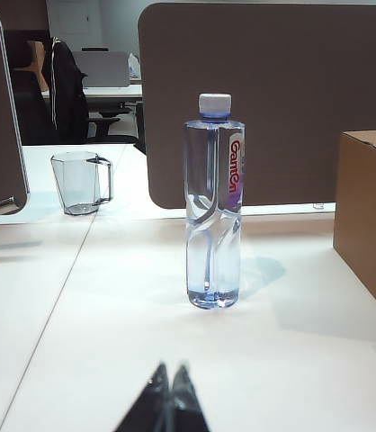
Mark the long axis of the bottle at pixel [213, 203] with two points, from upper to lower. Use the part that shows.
[214, 94] and [212, 309]
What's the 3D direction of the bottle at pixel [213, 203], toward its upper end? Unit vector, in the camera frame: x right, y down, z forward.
[-0.02, -0.93, -0.37]
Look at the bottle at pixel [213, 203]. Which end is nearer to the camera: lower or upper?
Upper.
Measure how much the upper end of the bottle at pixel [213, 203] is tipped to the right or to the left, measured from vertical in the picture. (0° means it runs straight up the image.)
0°.
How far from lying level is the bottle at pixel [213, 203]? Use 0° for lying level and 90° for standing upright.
89°.
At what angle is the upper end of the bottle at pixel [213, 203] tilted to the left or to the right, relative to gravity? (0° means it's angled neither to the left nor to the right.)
0°.
